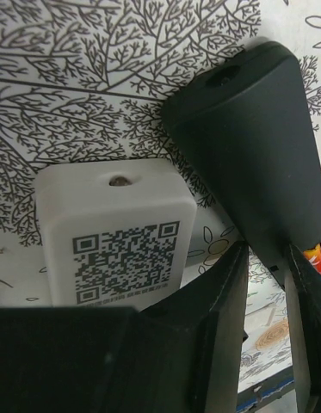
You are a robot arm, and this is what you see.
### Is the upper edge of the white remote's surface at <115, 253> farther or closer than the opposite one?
closer

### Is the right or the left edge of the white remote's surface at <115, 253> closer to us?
left

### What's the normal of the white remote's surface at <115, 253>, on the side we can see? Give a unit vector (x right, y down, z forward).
x=0.32, y=0.63, z=-0.71

